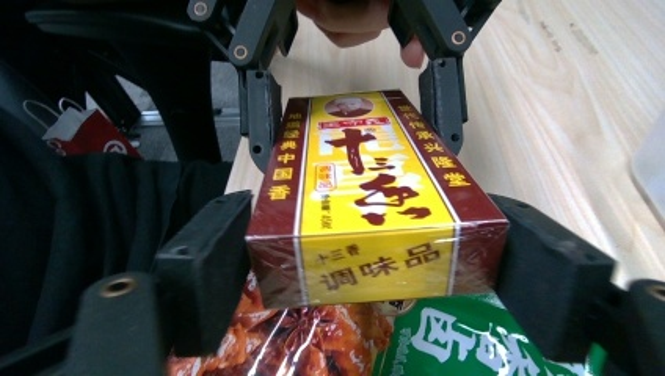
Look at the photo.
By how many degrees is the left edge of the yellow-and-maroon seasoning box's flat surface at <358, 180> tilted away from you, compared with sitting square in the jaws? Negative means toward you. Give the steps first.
Normal (right, down, forward): [-0.04, -0.81, -0.58]
Line between the fingertips: [1.00, 0.01, 0.01]
Result: 3
